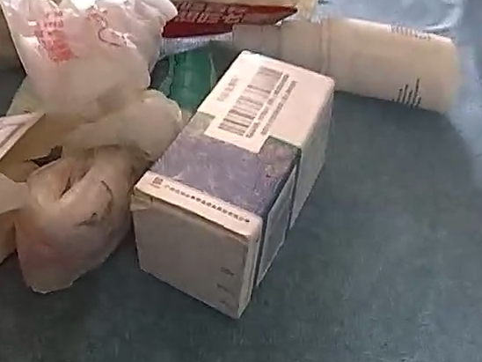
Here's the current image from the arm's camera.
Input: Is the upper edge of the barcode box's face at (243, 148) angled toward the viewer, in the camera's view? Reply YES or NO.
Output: NO
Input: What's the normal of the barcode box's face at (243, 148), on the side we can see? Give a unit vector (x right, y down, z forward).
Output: [0.07, -0.72, -0.69]
